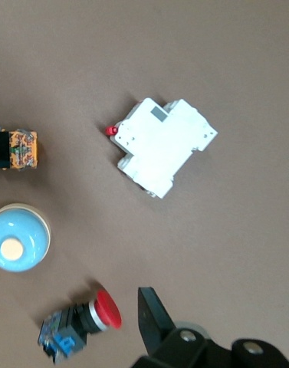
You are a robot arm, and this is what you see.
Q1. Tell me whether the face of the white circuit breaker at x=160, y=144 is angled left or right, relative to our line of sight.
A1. Right

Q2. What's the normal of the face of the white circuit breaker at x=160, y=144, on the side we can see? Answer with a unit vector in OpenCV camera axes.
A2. x=0.23, y=0.14, z=-0.96

